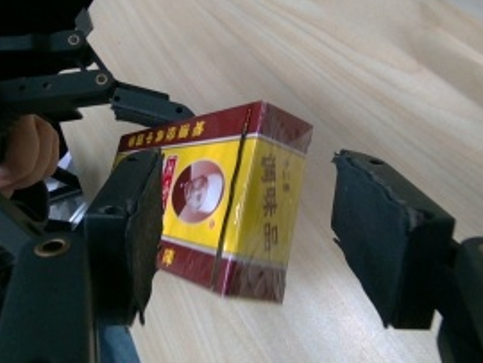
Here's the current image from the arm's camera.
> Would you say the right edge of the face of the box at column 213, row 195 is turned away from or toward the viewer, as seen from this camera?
Toward the viewer
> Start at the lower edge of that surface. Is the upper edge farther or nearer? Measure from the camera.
Farther
